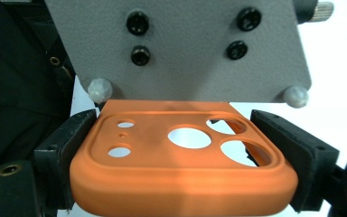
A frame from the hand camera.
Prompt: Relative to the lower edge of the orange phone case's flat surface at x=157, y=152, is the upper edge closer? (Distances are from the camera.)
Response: No

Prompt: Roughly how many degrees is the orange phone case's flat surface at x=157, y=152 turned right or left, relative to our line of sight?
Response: 0 degrees

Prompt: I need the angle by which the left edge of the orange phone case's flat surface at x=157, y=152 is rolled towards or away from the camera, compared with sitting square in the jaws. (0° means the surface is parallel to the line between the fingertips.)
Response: 1 degree away from the camera

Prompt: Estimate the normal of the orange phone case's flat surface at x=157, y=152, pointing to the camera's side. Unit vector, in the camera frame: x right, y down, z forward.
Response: x=0.04, y=-0.88, z=-0.47

